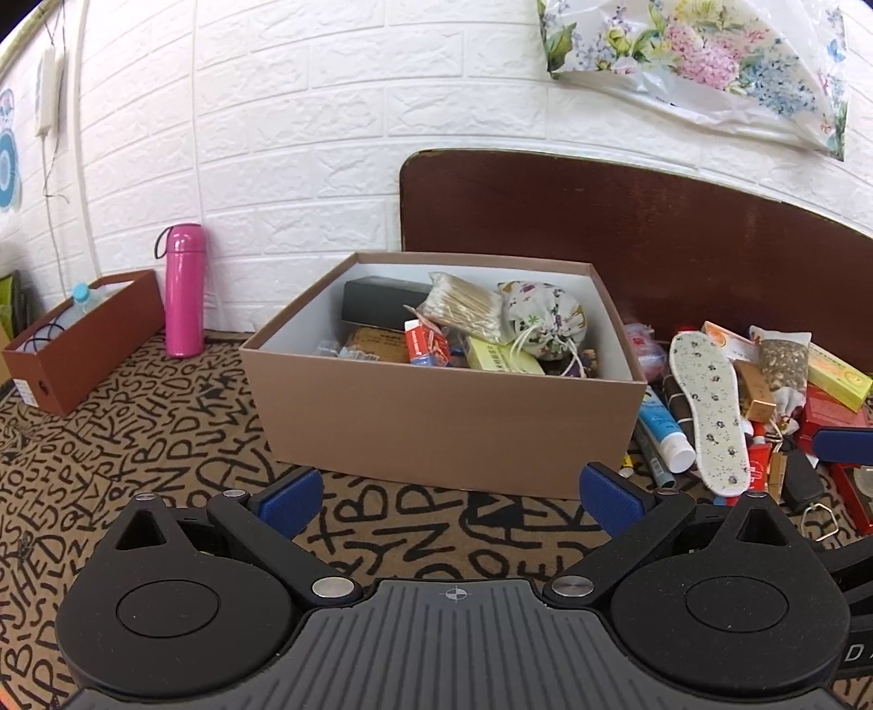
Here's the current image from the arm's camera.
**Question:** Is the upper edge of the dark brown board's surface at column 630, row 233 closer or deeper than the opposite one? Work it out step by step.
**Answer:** Normal (right, down, forward): (-0.16, 0.48, -0.86)
Result: Closer.

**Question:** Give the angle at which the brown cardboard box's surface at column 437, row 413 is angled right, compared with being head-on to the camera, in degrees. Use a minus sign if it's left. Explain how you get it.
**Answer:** Normal (right, down, forward): (-0.18, 0.53, -0.83)
Result: -13

